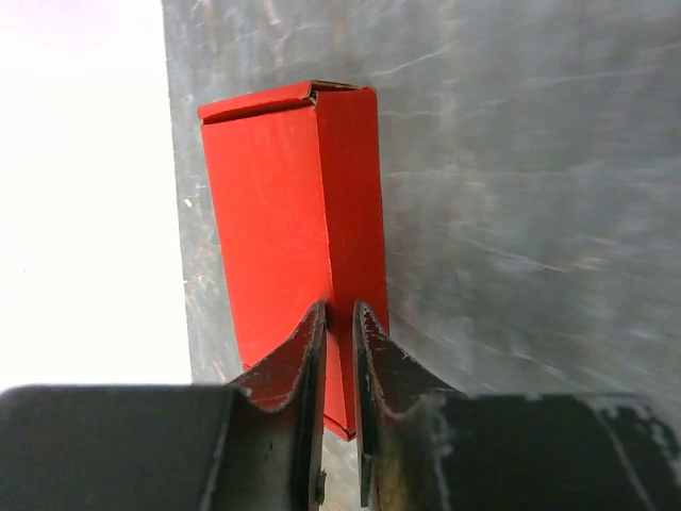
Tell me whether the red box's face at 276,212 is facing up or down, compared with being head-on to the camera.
Down

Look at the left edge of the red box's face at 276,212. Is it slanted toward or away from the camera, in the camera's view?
Away

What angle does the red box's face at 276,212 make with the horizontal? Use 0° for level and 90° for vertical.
1 deg

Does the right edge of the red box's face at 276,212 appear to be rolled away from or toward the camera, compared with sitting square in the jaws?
Toward

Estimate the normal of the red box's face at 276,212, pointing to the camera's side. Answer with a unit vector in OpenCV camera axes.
[-0.76, 0.28, -0.59]

